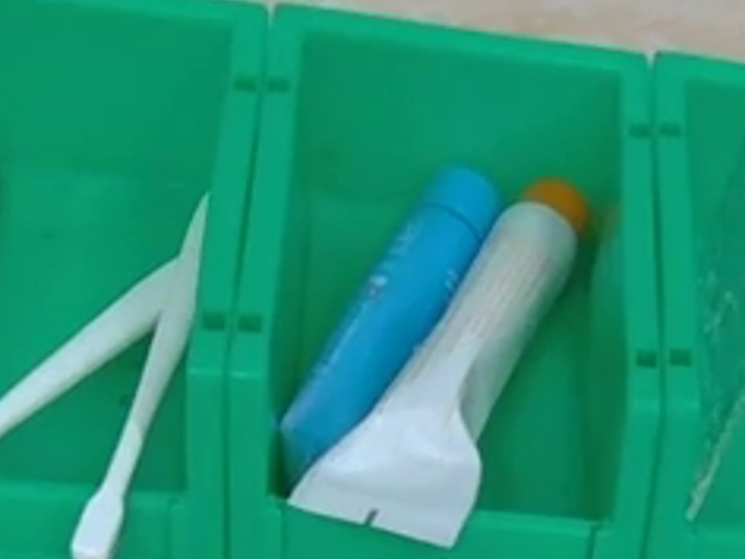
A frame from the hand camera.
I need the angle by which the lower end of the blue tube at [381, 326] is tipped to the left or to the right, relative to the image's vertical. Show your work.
Ends: lower [283, 473]; upper [481, 176]
Result: to the left by 34 degrees
